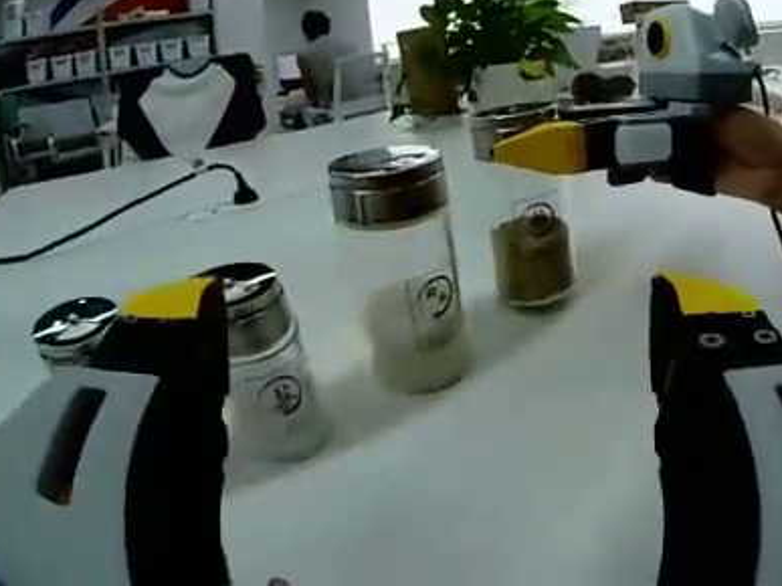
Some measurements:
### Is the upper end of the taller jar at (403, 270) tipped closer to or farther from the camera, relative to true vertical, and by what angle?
2 degrees farther from the camera

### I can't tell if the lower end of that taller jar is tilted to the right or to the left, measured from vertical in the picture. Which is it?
To the right

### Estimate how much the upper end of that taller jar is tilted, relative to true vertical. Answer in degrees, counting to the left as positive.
0

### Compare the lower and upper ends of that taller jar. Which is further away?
The lower end

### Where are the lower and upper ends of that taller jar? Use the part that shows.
(428, 391) and (383, 147)

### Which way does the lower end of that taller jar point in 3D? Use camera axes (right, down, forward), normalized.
x=0.16, y=0.86, z=0.48

